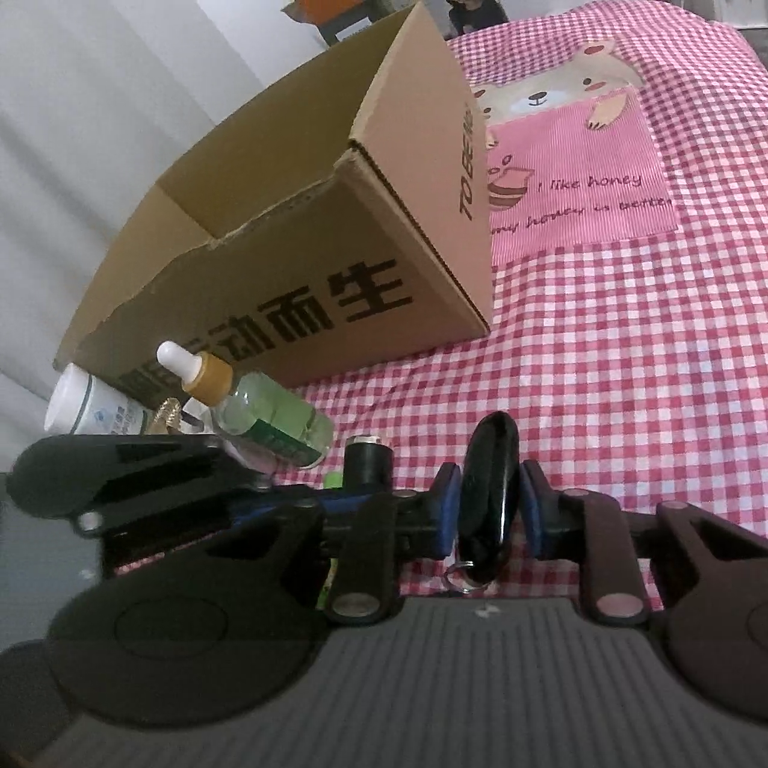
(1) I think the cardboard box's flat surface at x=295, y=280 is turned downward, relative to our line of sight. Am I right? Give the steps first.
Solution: Normal (right, down, forward): (-0.07, 0.89, -0.45)
Result: Yes.
